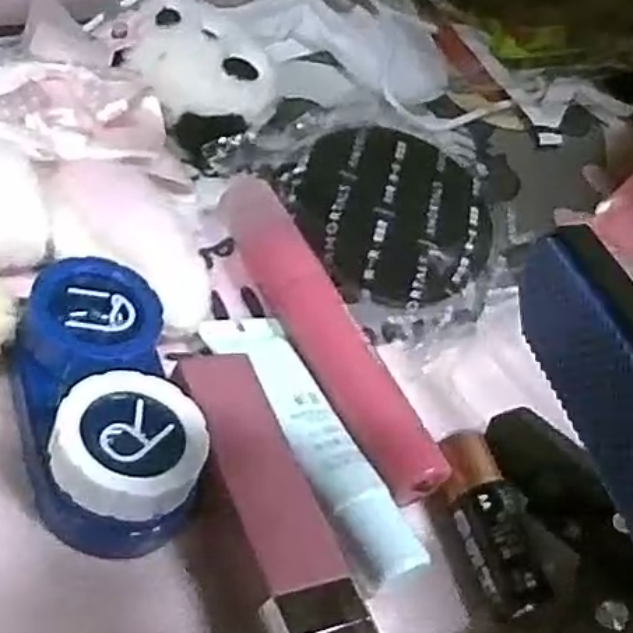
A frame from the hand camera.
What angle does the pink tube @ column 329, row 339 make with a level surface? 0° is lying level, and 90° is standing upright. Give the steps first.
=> Ends: upper column 230, row 181; lower column 429, row 494
Axis, lower to upper (right, down, forward): x=-0.46, y=-0.74, z=0.49
Up: x=0.33, y=-0.64, z=-0.69
Result: 1°
